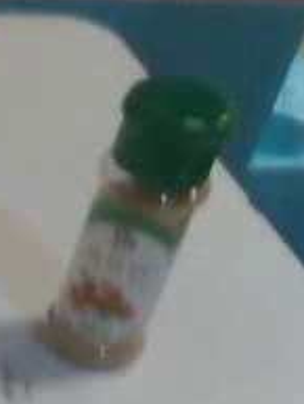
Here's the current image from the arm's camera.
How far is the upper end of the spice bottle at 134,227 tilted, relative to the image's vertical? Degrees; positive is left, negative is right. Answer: -20
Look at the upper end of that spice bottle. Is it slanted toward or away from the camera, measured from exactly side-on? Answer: toward the camera
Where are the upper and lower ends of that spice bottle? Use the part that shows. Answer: 188,81 and 83,364
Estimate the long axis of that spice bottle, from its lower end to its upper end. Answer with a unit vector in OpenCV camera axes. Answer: (0.28, -0.85, -0.44)
